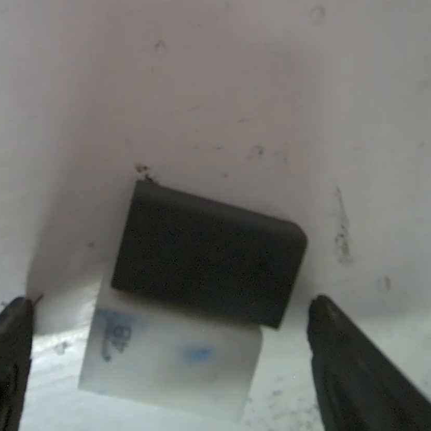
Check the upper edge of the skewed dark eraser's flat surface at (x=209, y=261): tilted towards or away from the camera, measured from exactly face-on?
towards
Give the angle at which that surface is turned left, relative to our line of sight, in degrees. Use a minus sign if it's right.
-8
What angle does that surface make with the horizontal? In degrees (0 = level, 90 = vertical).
2°
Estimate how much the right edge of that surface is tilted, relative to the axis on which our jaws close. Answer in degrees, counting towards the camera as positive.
-2
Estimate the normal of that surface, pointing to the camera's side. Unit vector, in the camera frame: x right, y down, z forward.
[0.15, 0.38, -0.91]
